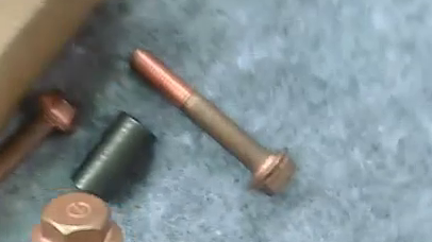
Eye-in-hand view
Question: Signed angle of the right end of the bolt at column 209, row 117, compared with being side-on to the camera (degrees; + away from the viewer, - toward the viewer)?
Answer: -2

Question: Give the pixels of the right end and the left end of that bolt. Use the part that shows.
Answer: column 288, row 184 and column 133, row 52

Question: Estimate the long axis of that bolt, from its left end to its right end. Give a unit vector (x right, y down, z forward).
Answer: [0.75, 0.66, -0.03]

